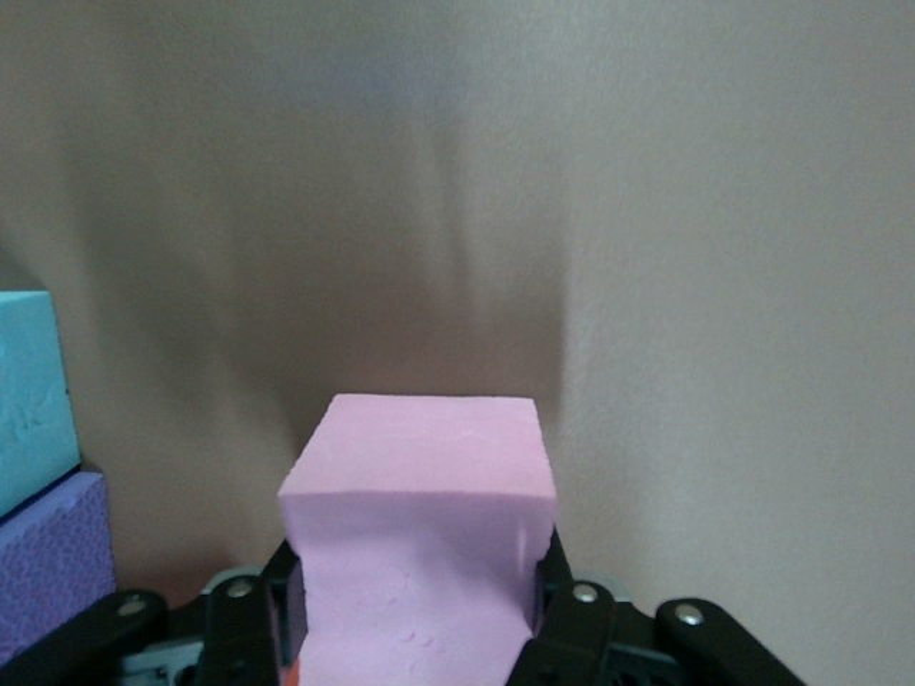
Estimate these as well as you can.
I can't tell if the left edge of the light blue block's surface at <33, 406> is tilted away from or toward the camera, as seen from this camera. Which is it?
Toward.

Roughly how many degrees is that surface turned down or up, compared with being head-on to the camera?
2° down.

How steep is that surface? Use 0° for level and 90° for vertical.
90°.

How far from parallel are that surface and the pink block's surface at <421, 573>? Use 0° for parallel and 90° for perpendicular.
88°.

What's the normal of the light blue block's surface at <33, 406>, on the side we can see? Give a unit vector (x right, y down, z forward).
(1.00, 0.00, -0.02)

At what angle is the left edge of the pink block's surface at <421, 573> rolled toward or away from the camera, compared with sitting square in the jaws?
1° toward.

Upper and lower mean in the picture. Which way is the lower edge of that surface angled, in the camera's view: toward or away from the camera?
Away.

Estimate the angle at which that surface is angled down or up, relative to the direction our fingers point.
10° down.

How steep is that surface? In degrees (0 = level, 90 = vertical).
2°.

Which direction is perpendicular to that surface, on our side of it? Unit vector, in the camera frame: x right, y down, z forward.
(0.02, 0.25, -0.97)

